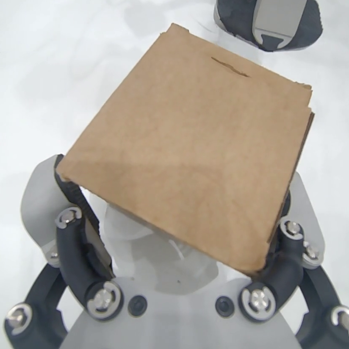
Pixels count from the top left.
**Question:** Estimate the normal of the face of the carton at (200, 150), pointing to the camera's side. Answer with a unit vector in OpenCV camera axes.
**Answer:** x=0.08, y=-0.27, z=-0.96

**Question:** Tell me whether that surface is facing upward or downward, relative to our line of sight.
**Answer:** Up

